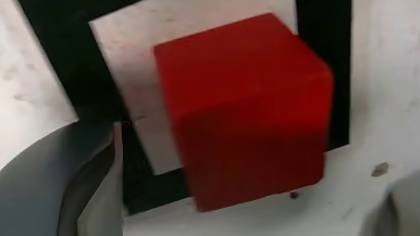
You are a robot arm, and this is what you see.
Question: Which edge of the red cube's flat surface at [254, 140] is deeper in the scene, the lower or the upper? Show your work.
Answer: Normal (right, down, forward): x=0.24, y=0.51, z=-0.83
Result: the lower edge

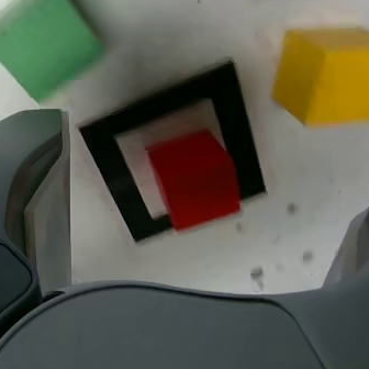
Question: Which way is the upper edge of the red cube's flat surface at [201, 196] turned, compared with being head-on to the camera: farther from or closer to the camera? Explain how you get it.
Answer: Normal (right, down, forward): x=0.26, y=0.49, z=-0.83
Result: closer to the camera

